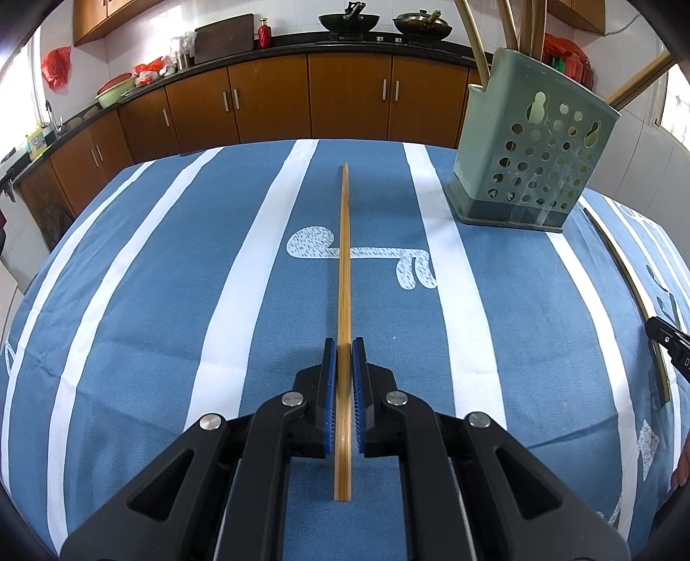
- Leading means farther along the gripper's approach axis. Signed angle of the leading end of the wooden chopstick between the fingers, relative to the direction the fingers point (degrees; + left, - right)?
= -1
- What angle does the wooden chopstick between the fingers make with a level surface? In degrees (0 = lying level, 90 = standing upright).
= 2°.
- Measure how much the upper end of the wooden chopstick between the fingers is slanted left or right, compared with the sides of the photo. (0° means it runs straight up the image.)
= 0°.
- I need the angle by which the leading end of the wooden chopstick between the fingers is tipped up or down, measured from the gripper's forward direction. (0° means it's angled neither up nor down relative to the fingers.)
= Up by 34°.
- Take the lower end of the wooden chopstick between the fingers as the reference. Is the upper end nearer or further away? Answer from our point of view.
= Further away.
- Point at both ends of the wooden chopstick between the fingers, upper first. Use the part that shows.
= x=345, y=162 and x=343, y=501
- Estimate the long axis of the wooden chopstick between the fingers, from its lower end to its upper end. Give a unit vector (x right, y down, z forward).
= (0.00, -0.76, 0.65)
